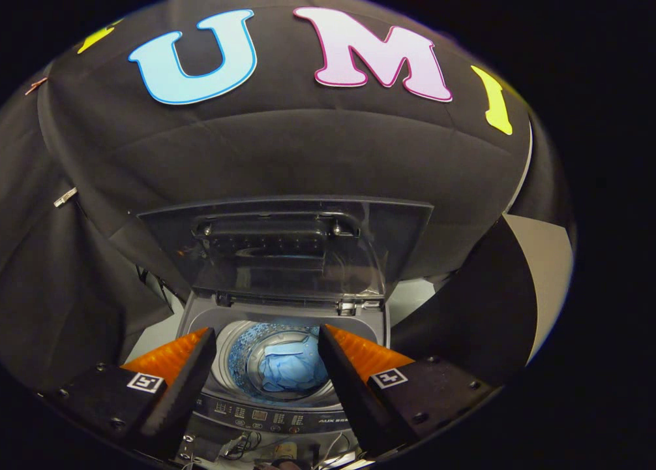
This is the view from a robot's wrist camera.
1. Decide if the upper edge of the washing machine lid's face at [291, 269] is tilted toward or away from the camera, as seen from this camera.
toward
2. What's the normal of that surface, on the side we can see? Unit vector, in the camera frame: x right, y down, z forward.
(0.00, 0.68, -0.74)
